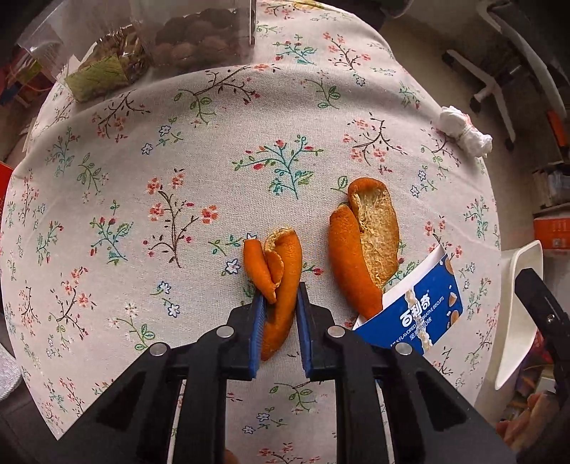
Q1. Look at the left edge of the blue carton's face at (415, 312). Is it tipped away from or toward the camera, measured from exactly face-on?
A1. Toward the camera.

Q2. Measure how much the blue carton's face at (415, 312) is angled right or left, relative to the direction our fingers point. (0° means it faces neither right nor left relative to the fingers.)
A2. Right by 7°.

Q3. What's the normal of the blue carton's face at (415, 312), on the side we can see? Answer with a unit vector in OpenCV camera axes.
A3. [0.14, -0.13, -0.98]

